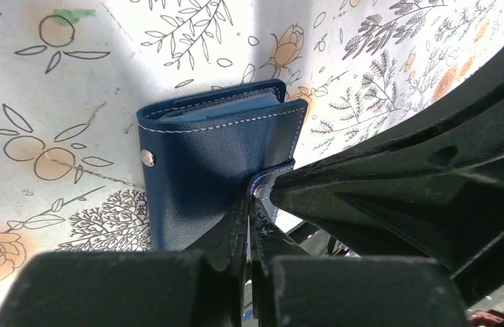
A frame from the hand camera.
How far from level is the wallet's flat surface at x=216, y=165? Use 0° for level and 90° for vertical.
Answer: 3 deg
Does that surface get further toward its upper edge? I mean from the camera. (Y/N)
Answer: N
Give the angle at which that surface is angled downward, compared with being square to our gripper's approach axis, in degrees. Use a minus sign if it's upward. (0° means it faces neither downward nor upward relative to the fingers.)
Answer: -11
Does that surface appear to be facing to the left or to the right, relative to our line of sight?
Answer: right
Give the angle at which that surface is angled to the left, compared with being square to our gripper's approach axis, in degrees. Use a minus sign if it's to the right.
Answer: -36
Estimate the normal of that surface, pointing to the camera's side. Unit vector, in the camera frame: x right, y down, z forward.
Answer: x=0.58, y=0.51, z=-0.63
